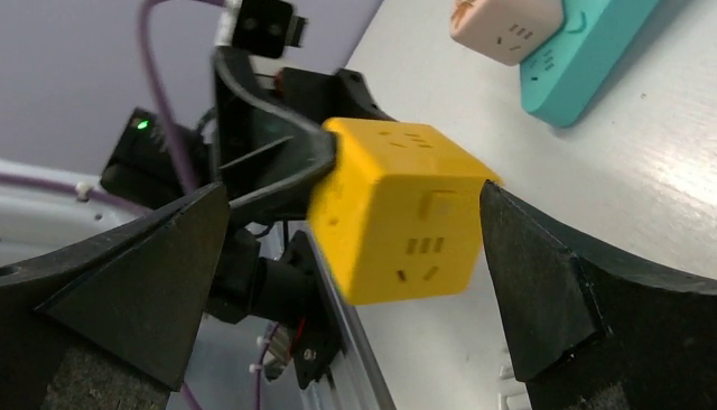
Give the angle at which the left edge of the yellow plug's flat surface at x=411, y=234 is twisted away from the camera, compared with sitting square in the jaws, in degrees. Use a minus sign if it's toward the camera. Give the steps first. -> Normal (right, down, forward): (0.30, 0.48, -0.82)
Line between the fingertips: (1.00, 0.00, -0.03)
Result: -19
